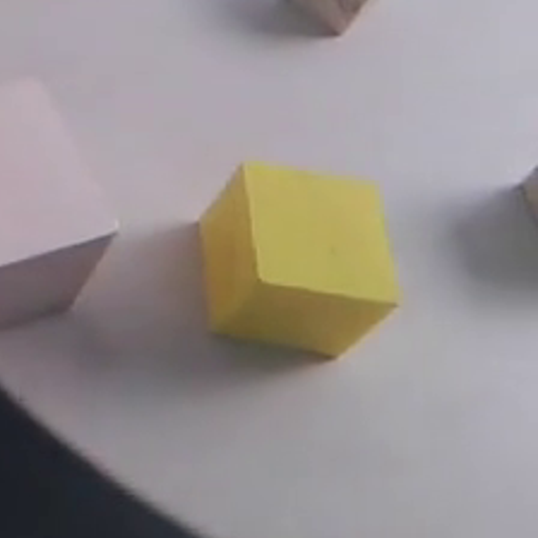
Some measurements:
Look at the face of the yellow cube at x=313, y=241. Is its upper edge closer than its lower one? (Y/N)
N
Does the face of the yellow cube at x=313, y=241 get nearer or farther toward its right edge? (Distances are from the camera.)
farther
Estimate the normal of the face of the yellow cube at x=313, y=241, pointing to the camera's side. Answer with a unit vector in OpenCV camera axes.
x=0.38, y=-0.45, z=-0.81
